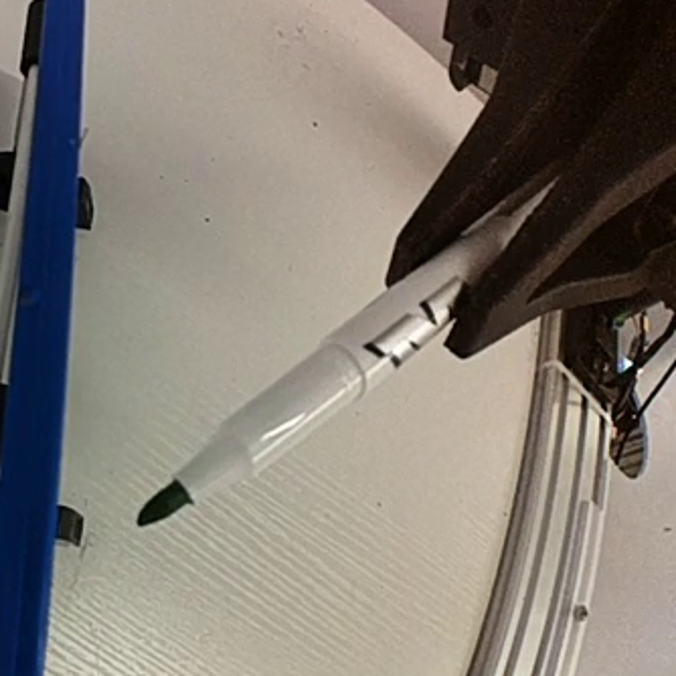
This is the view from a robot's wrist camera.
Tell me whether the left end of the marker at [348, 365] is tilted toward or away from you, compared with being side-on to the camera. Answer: Toward me
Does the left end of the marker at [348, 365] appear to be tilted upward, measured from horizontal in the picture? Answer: No
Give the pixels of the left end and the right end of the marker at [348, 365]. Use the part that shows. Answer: [138, 525] and [546, 188]
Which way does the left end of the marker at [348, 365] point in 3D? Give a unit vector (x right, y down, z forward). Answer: (-0.67, 0.51, -0.55)
